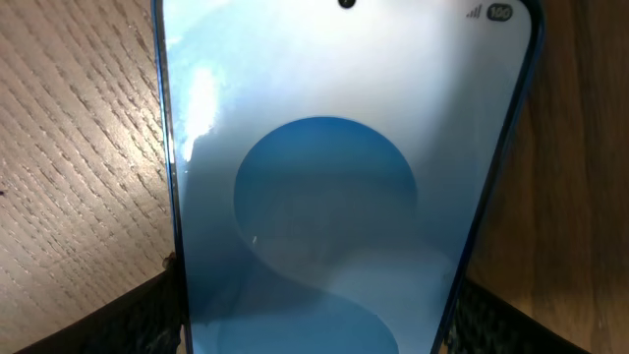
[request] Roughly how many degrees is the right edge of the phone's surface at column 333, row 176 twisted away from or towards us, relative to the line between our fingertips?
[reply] Towards by 1°
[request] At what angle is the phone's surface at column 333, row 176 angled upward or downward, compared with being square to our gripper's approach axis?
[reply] Up by 5°
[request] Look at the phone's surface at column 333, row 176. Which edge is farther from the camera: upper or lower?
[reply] Lower
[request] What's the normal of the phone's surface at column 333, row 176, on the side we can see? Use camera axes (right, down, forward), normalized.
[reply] (-0.03, 0.37, -0.93)
